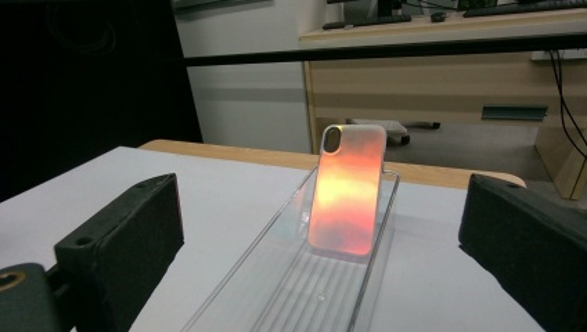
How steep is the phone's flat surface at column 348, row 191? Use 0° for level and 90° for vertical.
49°

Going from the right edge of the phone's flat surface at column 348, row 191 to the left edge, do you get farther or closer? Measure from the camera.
farther

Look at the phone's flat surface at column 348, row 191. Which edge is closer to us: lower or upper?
lower

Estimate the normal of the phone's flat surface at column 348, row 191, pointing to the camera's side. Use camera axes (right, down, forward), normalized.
(-0.35, -0.24, -0.91)

